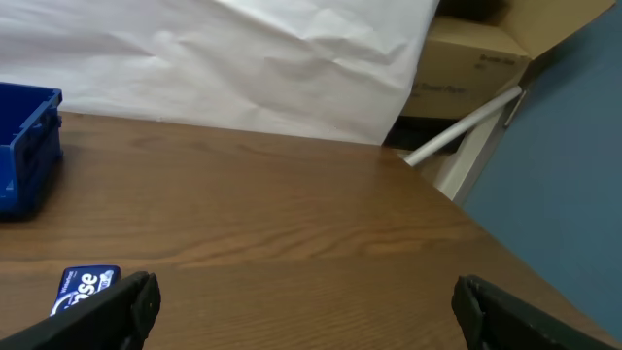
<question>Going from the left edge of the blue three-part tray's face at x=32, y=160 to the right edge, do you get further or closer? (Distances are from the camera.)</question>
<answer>Further</answer>
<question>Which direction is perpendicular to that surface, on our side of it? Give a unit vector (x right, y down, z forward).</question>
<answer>[0.90, 0.07, 0.44]</answer>
